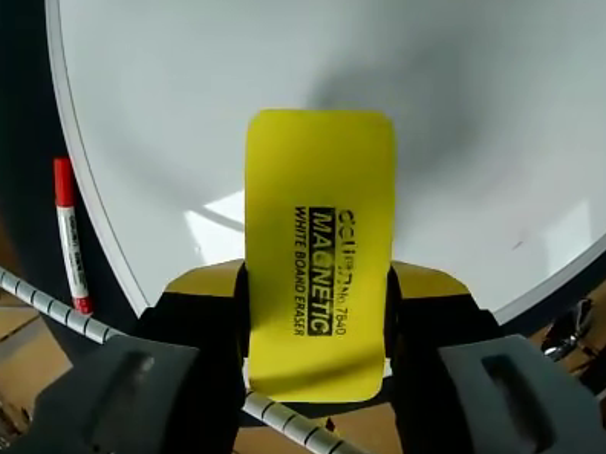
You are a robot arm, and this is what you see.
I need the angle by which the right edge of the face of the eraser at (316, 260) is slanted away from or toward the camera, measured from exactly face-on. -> 0°
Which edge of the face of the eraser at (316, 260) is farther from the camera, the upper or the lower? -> the lower edge
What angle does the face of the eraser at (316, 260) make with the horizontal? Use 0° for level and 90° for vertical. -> 8°
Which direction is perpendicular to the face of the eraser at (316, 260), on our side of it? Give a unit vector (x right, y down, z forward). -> (-0.04, 0.17, -0.98)
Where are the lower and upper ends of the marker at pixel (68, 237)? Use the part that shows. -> (85, 316) and (62, 156)
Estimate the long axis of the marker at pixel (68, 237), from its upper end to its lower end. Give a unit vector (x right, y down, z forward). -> (-0.02, 0.96, 0.29)
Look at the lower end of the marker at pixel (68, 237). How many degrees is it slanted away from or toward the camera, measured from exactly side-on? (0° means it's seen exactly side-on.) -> 19° away from the camera
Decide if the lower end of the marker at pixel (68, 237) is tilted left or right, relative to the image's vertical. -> right
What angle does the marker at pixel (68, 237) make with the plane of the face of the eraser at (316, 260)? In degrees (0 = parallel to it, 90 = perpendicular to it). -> 7°
